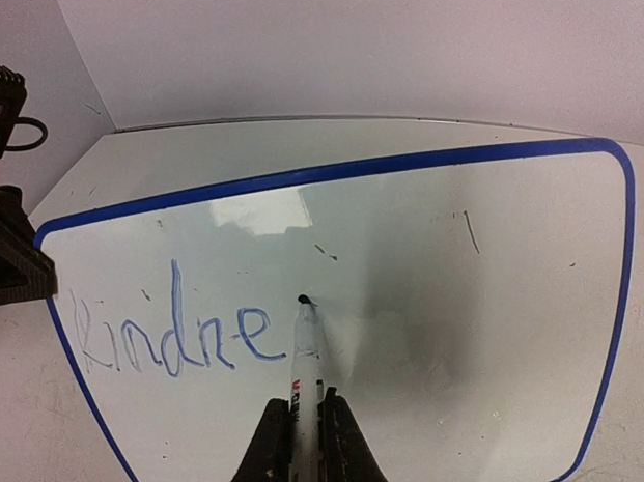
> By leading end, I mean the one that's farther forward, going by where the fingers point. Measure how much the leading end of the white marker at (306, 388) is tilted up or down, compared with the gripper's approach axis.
down by 14°
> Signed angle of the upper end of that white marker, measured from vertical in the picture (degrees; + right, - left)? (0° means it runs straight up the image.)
1
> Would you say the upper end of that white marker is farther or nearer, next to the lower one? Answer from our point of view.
farther
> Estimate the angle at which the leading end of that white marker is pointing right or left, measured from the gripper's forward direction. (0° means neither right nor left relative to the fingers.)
right by 1°
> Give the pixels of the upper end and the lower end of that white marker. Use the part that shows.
(308, 295) and (304, 481)
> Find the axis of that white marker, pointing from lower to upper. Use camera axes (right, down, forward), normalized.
[-0.03, -0.23, 0.97]
